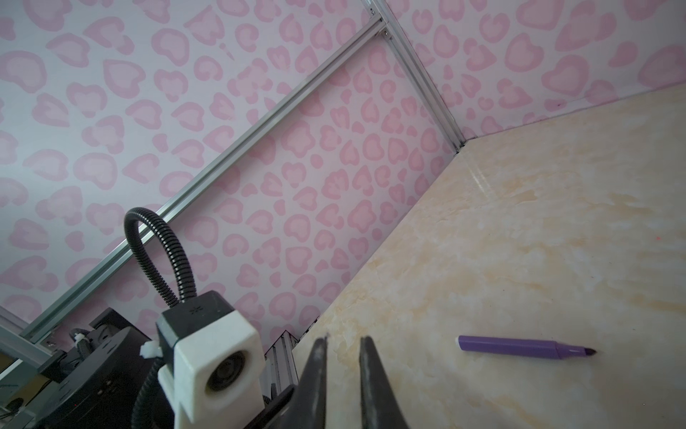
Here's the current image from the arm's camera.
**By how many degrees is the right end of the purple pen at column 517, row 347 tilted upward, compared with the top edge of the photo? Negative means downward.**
-5

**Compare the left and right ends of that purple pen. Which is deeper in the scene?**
left

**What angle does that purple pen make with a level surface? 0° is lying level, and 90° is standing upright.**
1 degree

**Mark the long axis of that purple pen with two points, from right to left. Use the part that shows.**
column 597, row 354 and column 456, row 342

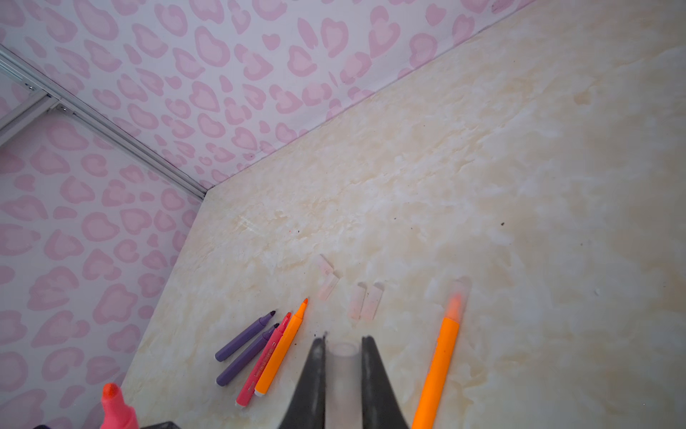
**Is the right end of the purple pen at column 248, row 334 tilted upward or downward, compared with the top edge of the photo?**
up

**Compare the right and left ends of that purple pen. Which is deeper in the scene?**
left

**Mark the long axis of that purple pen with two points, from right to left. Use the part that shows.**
column 275, row 311 and column 216, row 359

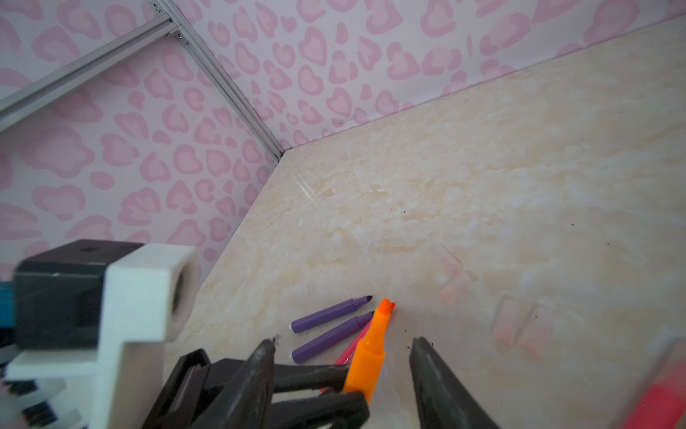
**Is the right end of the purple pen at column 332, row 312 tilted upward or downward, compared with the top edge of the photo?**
up

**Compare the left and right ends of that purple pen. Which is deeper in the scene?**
left

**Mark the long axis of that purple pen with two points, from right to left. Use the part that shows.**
column 372, row 297 and column 290, row 329

